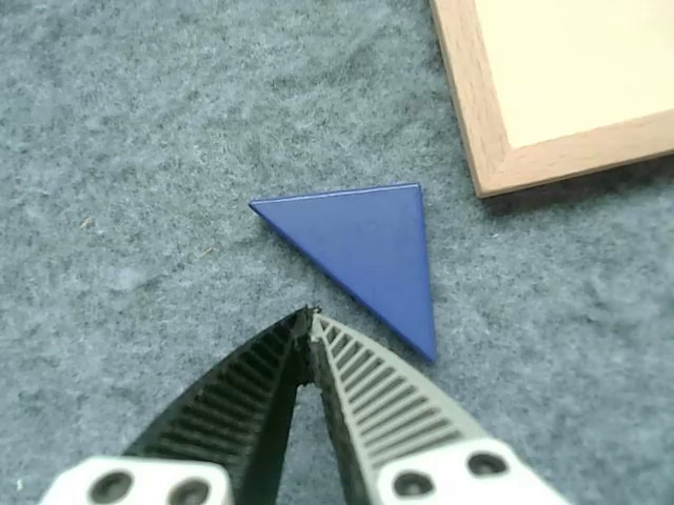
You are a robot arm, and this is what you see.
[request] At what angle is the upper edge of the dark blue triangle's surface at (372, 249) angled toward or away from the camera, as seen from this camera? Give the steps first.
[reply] Normal (right, down, forward): x=-0.14, y=-0.07, z=-0.99
Result: Away by 4 degrees
